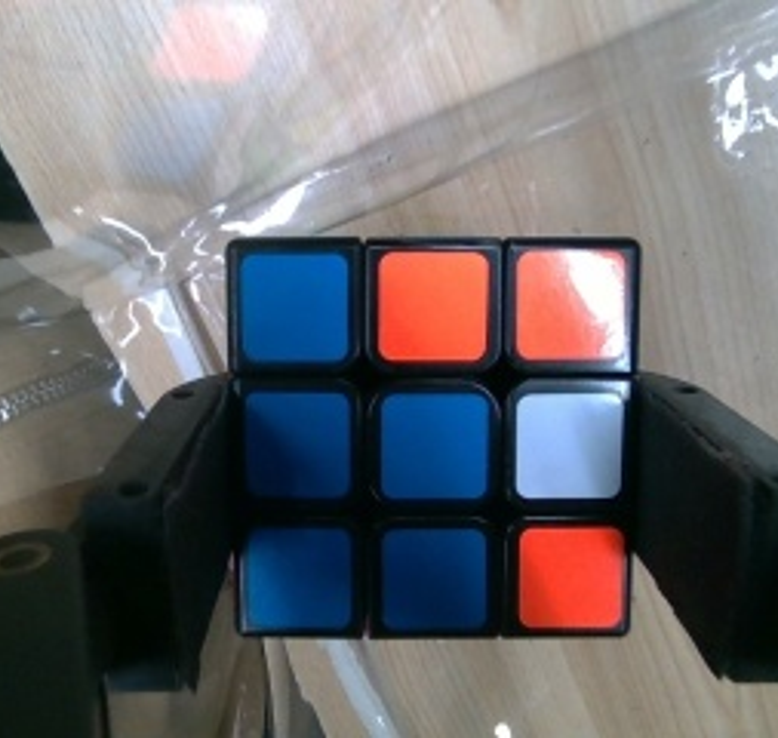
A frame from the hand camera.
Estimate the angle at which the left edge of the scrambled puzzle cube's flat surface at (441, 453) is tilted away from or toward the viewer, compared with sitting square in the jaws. Away by 2°
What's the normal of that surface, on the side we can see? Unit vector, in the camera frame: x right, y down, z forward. [0.00, 0.03, -1.00]
